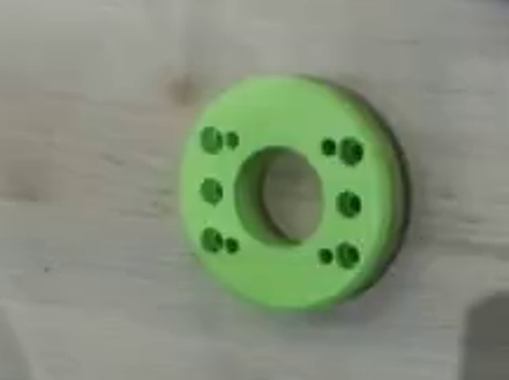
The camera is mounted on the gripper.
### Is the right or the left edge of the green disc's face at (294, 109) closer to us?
right

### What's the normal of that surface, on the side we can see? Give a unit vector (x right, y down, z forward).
(-0.49, 0.02, -0.87)

